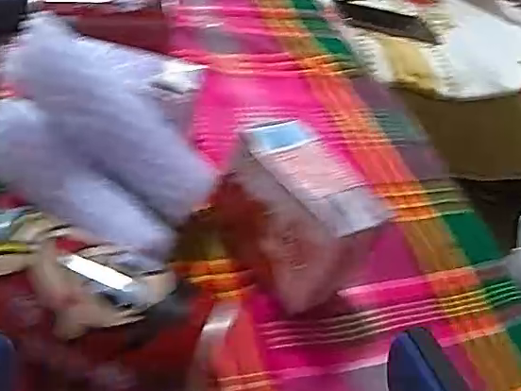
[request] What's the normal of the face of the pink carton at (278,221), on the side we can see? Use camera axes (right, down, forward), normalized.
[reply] [-0.73, 0.17, -0.67]
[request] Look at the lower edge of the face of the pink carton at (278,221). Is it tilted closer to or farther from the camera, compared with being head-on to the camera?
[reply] farther from the camera
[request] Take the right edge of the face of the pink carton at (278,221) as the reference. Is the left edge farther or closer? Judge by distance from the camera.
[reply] farther
